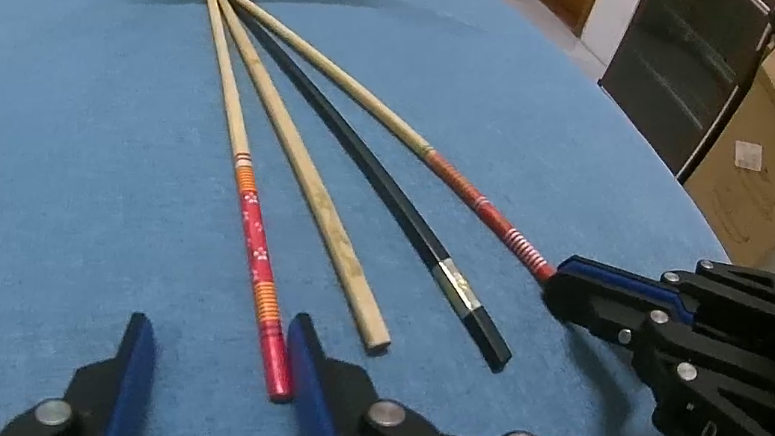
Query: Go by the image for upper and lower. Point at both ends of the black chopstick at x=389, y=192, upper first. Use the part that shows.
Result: x=256, y=29 and x=504, y=367
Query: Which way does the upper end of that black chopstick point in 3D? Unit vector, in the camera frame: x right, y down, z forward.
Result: [-0.53, -0.74, 0.42]
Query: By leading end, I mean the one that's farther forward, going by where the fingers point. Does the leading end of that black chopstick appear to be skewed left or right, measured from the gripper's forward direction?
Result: left
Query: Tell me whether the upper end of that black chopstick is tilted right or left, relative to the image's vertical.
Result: left
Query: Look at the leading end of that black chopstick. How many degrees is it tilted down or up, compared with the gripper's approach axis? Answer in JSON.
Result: {"direction": "up", "degrees": 36}
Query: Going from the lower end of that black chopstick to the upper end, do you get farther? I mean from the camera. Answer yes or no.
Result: yes
